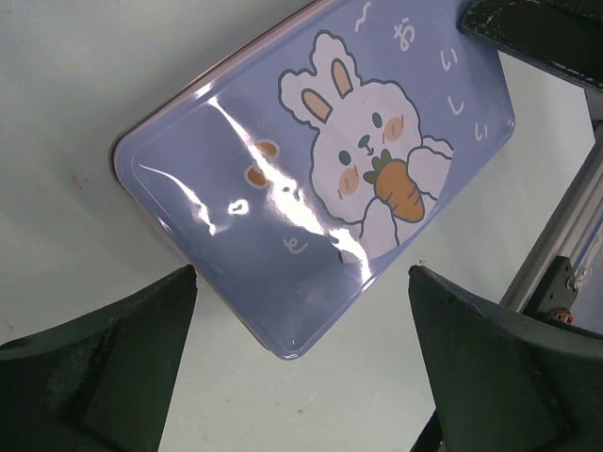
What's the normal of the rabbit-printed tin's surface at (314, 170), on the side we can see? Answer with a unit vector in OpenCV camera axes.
(0.47, 0.13, -0.88)
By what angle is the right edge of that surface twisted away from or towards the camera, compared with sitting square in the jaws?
Away by 28 degrees.
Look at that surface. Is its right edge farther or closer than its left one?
Farther.
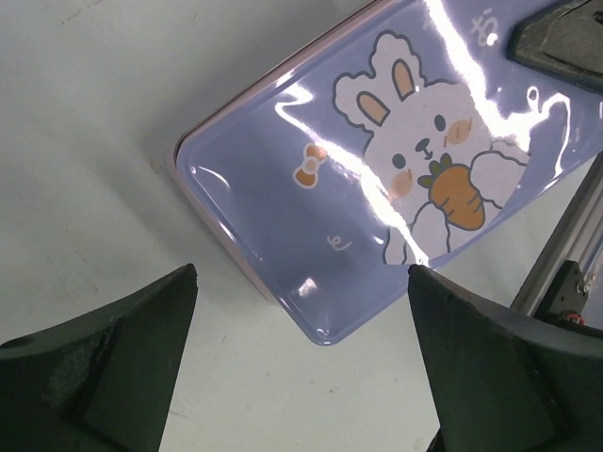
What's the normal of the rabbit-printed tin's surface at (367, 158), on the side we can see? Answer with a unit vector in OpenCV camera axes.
(0.24, 0.29, -0.93)
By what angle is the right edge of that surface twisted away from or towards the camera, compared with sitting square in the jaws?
Away by 14 degrees.
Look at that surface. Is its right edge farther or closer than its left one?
Farther.
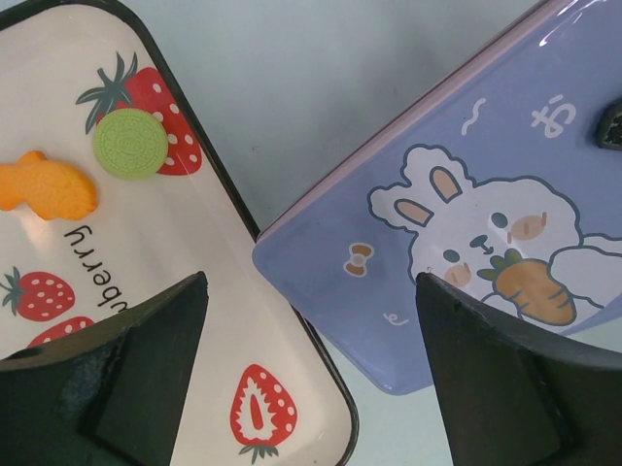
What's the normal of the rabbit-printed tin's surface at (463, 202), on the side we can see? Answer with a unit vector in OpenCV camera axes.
(-0.25, 0.46, -0.85)
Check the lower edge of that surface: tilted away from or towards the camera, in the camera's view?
Away.
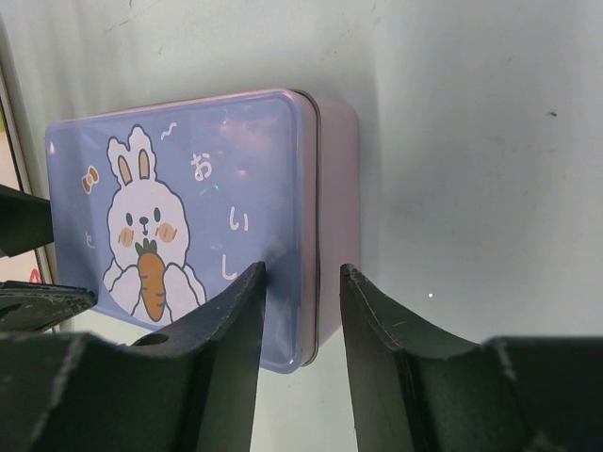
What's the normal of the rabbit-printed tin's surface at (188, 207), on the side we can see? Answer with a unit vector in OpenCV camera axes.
(-0.54, 0.13, -0.83)
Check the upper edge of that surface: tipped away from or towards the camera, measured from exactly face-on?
Towards.
